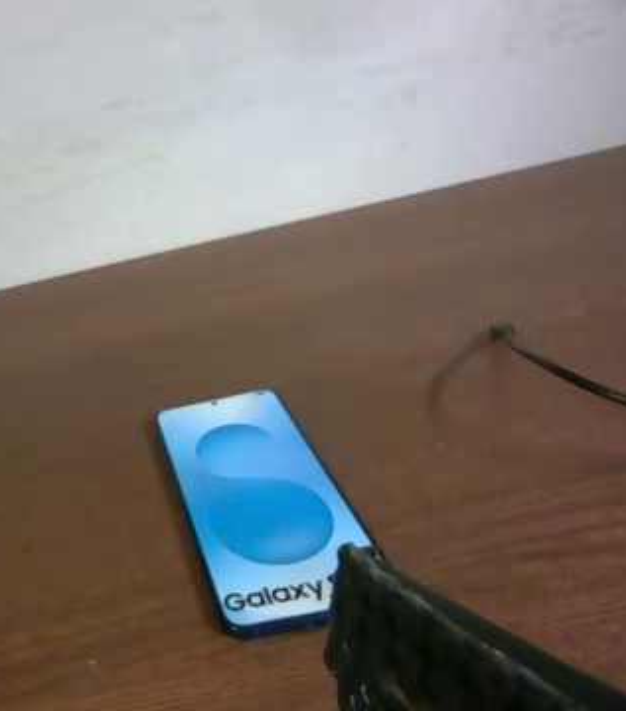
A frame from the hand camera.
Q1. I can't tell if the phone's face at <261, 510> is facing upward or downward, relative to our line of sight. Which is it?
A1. Up.

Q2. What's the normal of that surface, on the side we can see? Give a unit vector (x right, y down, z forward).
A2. [-0.01, -0.84, -0.54]

